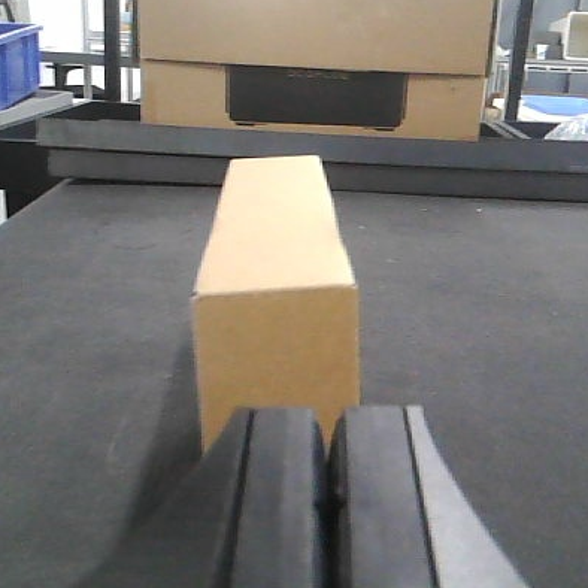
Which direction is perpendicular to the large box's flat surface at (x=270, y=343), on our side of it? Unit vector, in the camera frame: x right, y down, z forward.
[0.11, 0.37, -0.92]
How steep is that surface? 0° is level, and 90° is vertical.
90 degrees
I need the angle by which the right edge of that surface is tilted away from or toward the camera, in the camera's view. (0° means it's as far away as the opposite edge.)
5 degrees away
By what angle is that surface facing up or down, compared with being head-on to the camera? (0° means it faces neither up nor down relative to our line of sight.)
25 degrees down
